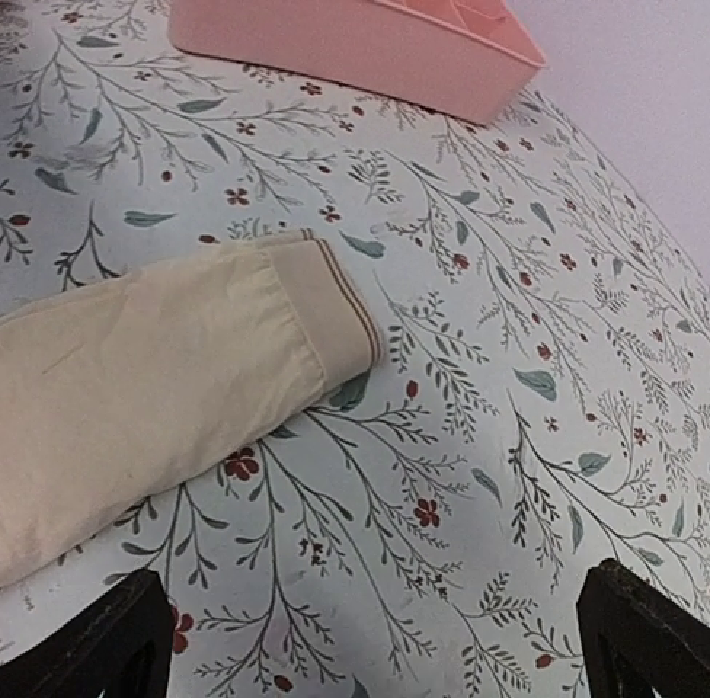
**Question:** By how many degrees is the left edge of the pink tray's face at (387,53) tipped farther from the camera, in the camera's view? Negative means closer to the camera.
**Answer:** -7

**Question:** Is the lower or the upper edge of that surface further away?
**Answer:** lower

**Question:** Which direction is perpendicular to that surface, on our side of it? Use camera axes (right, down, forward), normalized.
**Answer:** [0.06, 0.94, -0.34]

